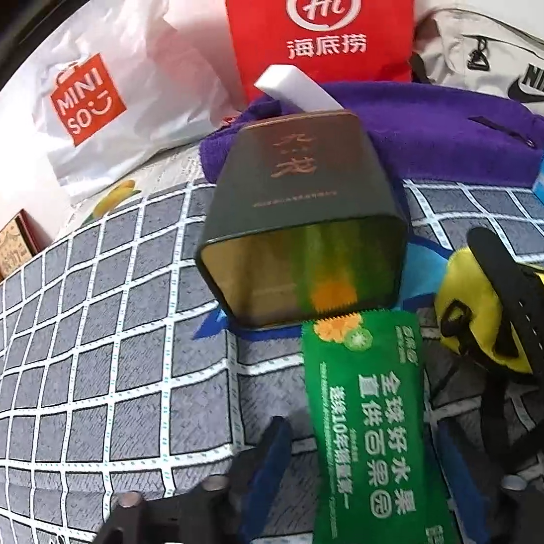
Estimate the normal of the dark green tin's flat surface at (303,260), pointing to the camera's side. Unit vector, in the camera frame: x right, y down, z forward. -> [-0.02, 0.75, -0.66]
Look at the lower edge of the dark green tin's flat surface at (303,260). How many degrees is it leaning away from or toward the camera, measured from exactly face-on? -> 46 degrees away.
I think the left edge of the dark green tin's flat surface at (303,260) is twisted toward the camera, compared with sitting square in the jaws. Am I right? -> Yep.
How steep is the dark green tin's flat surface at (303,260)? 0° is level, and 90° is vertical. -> 88 degrees.
